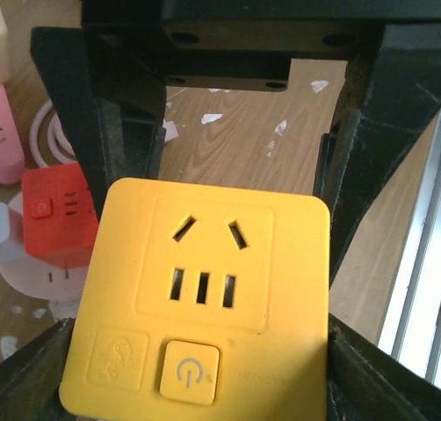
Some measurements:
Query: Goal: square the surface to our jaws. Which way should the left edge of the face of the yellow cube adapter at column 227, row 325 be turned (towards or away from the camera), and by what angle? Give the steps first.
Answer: Normal (right, down, forward): [-0.04, -0.34, -0.94]
Line between the fingertips: [1.00, -0.01, 0.07]
Result: turn it 5 deg towards the camera
